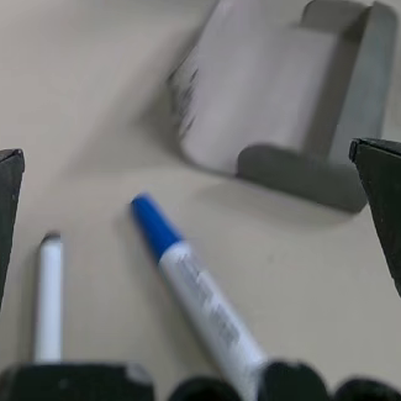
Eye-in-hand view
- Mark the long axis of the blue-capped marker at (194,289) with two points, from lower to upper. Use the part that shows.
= (262,395) and (135,197)
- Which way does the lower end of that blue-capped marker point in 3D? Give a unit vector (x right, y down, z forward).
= x=0.53, y=0.70, z=-0.48
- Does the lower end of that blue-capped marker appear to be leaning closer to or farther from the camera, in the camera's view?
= Closer.
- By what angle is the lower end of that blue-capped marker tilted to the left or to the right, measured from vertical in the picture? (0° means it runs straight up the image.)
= 33° right.
